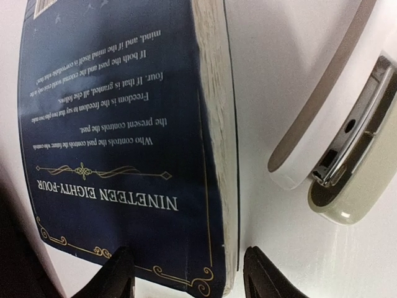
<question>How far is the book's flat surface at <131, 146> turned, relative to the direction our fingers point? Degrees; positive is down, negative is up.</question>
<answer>-17</answer>
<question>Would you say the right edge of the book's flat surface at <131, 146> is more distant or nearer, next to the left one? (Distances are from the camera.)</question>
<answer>nearer</answer>
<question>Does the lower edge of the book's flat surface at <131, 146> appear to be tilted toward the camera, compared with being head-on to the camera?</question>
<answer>no</answer>
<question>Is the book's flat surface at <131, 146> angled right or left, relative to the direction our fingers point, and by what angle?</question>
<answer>21° left</answer>
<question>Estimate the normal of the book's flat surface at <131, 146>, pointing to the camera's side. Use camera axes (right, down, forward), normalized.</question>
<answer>[-0.33, 0.16, -0.93]</answer>
